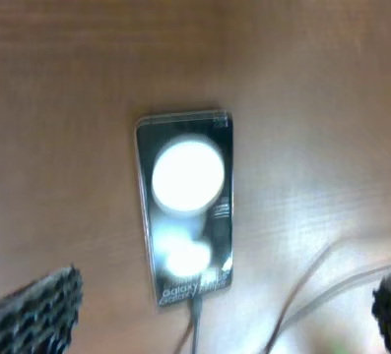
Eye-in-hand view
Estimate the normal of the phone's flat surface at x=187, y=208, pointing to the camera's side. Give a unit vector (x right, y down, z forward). x=0.32, y=0.37, z=-0.87
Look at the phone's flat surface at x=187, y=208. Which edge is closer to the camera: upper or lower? upper
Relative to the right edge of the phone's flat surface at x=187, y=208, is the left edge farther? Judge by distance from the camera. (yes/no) no
